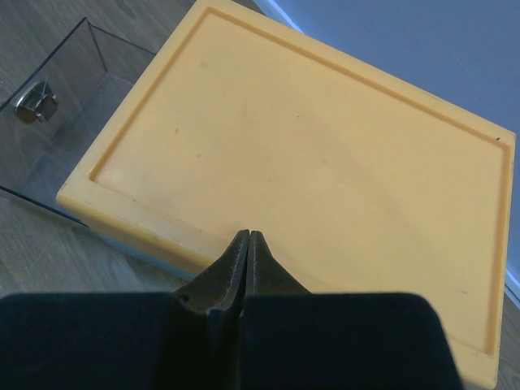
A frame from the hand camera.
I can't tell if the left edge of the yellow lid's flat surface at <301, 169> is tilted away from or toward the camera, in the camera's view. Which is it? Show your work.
Normal (right, down, forward): x=0.18, y=-0.35, z=-0.92
Result: Toward
